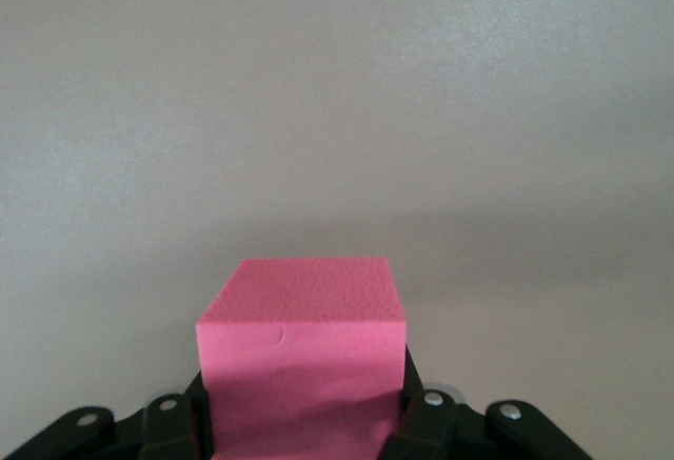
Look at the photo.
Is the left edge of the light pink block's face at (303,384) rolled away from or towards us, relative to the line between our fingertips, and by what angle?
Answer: 2° away.
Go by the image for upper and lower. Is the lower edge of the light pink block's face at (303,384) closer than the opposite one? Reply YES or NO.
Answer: NO
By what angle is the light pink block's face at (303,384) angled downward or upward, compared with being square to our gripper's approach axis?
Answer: 1° down.
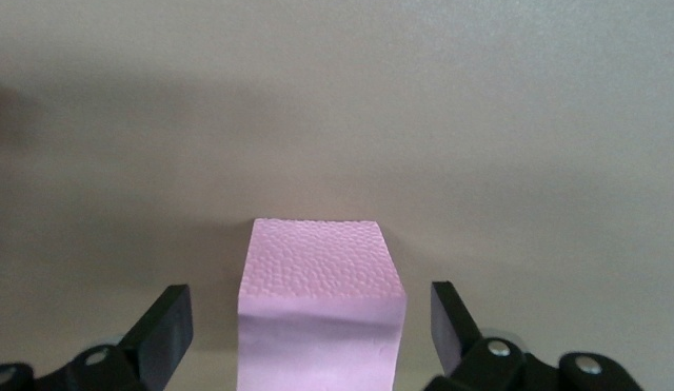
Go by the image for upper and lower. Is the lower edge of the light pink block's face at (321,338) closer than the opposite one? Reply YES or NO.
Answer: NO
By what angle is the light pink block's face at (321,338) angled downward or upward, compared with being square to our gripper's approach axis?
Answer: 7° down.
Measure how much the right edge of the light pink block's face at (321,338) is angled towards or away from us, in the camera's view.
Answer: 4° away.
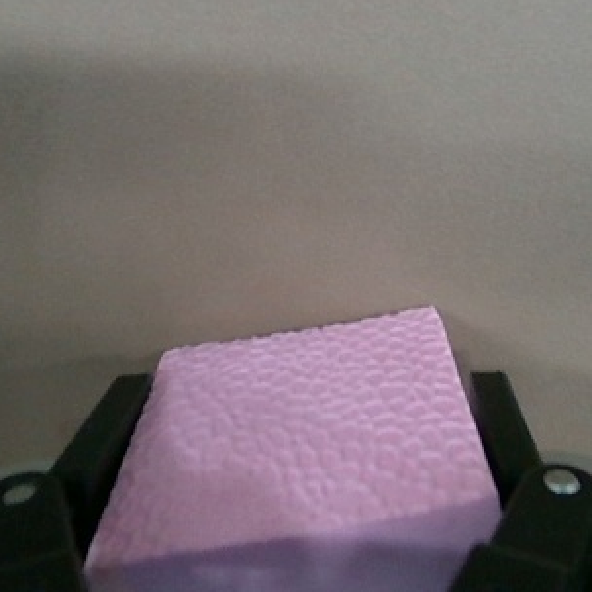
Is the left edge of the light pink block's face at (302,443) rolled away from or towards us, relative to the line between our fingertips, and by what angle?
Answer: 3° away.
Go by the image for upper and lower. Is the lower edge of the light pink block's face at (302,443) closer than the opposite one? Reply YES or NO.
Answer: YES
